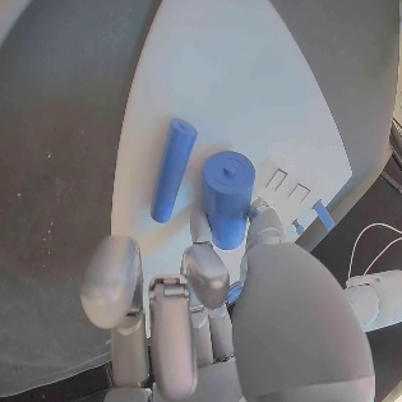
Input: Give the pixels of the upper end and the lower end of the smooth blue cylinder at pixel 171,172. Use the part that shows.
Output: 186,122 and 160,222
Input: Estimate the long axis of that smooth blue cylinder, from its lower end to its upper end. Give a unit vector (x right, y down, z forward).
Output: x=0.35, y=-0.75, z=-0.56
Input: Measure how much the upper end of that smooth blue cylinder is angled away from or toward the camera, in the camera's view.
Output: 33 degrees toward the camera
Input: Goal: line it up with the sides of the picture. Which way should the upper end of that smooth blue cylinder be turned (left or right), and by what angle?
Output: Turn it 14 degrees left
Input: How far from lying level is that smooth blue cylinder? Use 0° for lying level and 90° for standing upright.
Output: 1 degree
